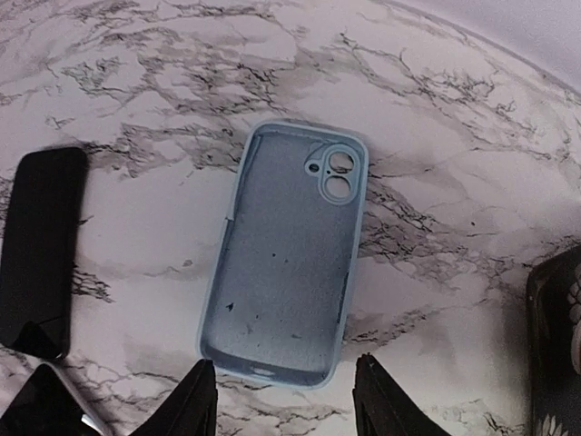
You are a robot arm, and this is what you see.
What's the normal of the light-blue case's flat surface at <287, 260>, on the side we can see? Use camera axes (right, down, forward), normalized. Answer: (0.04, -0.27, -0.96)
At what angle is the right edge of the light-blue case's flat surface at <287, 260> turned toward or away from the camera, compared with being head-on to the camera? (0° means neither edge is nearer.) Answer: Away by 2°.
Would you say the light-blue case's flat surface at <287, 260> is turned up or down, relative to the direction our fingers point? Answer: Up.
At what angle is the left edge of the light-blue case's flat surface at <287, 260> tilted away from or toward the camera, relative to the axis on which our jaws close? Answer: Toward by 1°.
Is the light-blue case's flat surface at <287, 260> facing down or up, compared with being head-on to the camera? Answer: Up.
